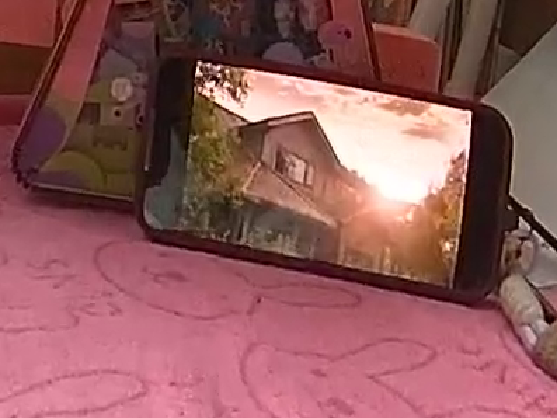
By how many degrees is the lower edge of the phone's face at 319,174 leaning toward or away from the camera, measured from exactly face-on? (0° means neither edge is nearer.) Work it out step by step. Normal (right, down, forward): [0.07, -0.06, -1.00]
Result: 5 degrees toward
